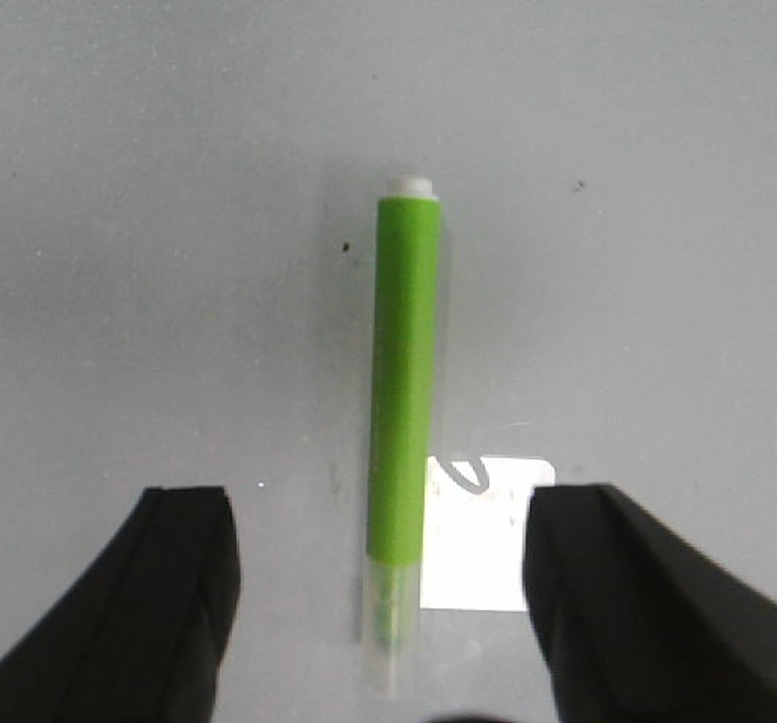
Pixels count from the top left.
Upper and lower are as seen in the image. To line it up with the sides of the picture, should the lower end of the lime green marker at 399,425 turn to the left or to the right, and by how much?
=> Turn it 3° to the right
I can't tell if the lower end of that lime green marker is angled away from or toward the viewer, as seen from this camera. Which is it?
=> Away from the viewer
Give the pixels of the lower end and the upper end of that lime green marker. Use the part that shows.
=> 386,695 and 412,178
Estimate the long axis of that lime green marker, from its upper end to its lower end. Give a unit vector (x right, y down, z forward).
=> [-0.05, 0.97, 0.22]
